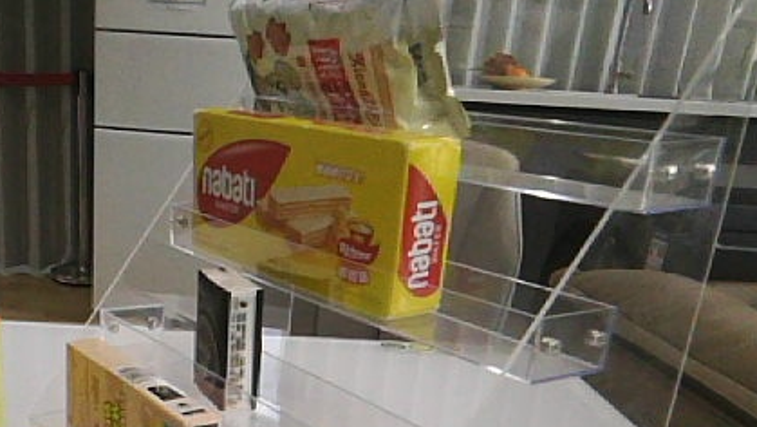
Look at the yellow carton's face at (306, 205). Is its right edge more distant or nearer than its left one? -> Nearer.
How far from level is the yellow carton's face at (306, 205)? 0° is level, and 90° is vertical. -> 88 degrees.
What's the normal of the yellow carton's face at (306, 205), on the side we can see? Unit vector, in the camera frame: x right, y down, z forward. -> (-0.72, 0.06, -0.69)
